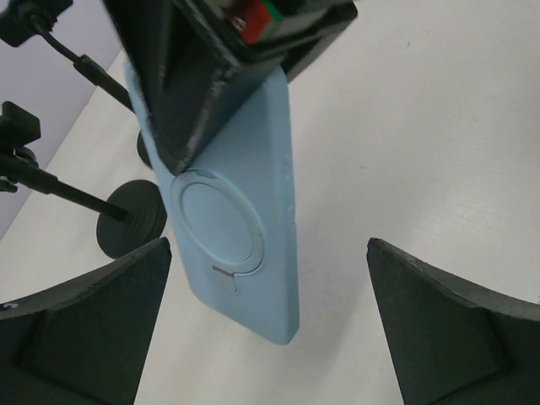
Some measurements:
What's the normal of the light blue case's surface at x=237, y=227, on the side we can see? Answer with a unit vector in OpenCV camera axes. [-0.53, 0.52, -0.67]
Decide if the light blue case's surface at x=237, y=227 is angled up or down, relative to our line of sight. down
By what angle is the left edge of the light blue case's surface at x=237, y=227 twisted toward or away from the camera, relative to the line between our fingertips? 32° away from the camera
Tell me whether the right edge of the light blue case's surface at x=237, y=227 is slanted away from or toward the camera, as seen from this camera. toward the camera
